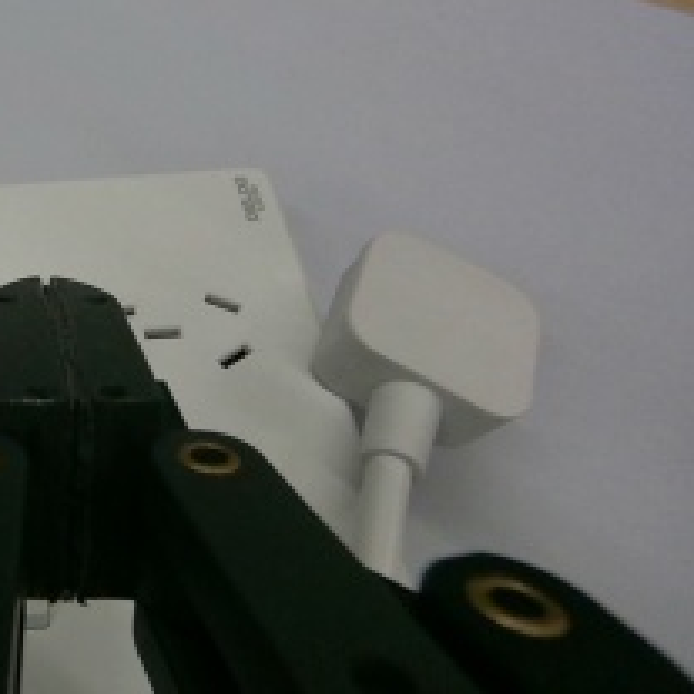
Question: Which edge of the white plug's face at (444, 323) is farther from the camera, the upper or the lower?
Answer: The upper edge.

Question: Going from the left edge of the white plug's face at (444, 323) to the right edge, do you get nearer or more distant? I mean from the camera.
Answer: More distant.

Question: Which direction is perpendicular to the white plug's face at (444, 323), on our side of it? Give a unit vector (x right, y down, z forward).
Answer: [0.49, -0.48, -0.72]

